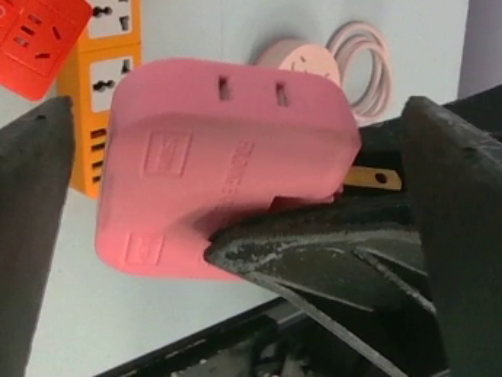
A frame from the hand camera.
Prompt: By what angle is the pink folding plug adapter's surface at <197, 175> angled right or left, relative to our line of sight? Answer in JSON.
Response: {"direction": "right", "degrees": 3}

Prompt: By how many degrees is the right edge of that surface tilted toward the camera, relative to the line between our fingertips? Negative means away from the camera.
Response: -4

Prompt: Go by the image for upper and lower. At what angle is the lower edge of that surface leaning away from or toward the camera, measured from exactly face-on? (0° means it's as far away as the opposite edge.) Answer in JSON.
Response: {"direction": "away", "degrees": 52}

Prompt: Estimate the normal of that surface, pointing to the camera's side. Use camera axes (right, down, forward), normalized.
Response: x=0.09, y=0.79, z=-0.60

